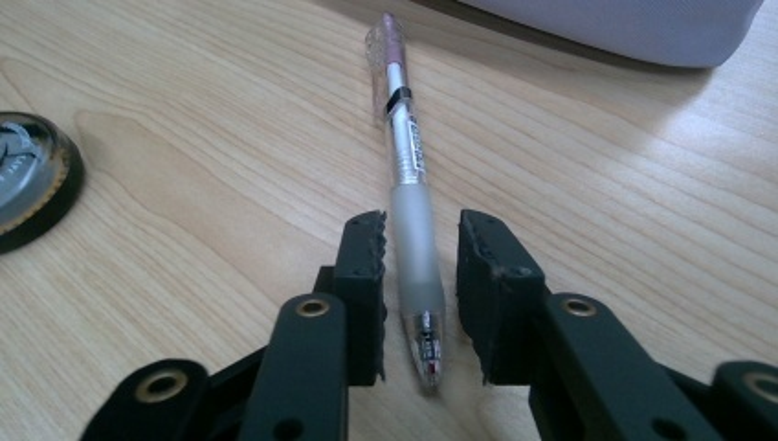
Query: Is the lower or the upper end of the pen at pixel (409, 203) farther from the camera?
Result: the upper end
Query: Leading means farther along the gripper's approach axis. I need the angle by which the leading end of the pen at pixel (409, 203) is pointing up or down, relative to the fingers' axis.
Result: up by 39 degrees
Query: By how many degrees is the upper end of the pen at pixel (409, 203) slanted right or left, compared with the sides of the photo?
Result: left by 8 degrees
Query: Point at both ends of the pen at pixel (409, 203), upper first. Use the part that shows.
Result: (382, 14) and (434, 386)
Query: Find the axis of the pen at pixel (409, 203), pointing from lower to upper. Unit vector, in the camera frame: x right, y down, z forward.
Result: [-0.08, -0.83, 0.55]
